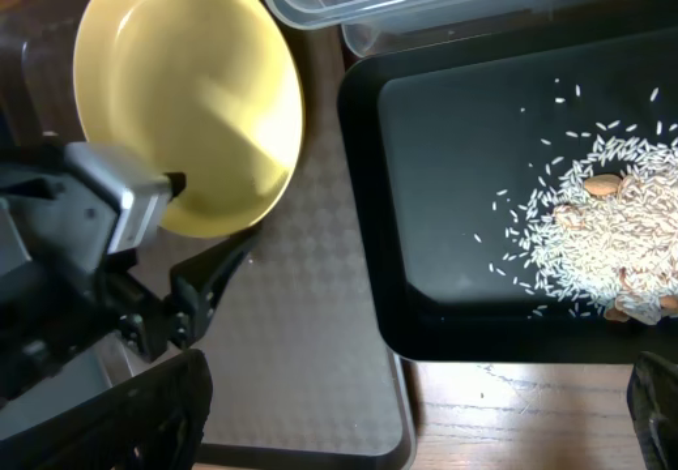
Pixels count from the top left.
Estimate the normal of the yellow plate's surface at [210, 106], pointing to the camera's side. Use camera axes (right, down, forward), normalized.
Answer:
(-0.42, 0.28, -0.86)
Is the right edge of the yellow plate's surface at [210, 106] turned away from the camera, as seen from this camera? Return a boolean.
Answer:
False
